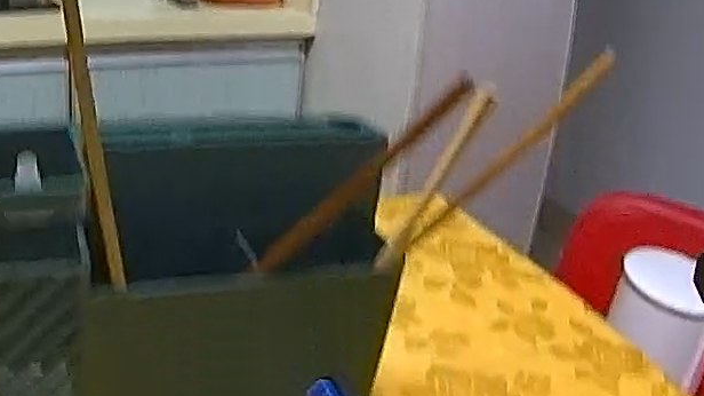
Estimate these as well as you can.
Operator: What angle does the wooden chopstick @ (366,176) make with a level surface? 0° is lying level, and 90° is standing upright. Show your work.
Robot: Ends: right (471,78); left (257,271)
Axis, left to right (right, down, forward): x=0.74, y=-0.64, z=-0.22
Up: x=0.15, y=-0.91, z=-0.38
Result: 51 degrees
